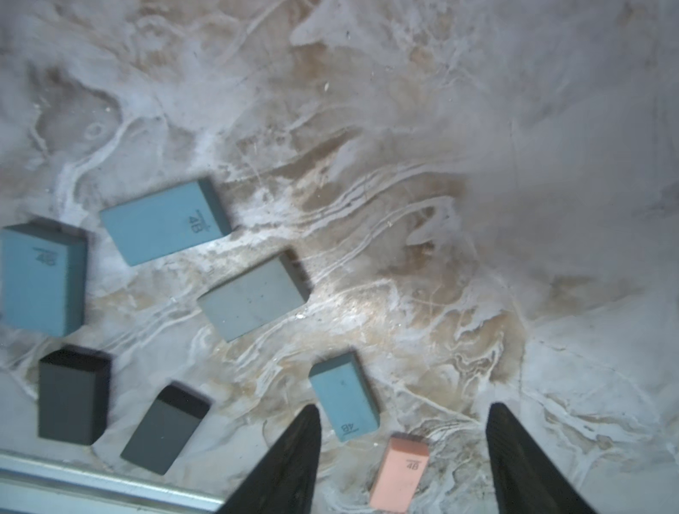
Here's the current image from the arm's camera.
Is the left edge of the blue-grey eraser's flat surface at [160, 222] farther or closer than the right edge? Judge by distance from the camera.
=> farther
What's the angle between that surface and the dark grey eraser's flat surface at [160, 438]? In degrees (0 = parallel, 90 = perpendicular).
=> 1 degree
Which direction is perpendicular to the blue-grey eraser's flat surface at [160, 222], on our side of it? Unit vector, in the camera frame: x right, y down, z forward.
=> x=-0.14, y=0.29, z=-0.95
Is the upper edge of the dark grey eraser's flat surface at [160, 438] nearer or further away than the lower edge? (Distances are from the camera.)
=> nearer
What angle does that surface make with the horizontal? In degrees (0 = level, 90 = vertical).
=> 0 degrees
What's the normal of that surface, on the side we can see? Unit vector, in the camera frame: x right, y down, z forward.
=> x=-0.13, y=0.30, z=-0.95
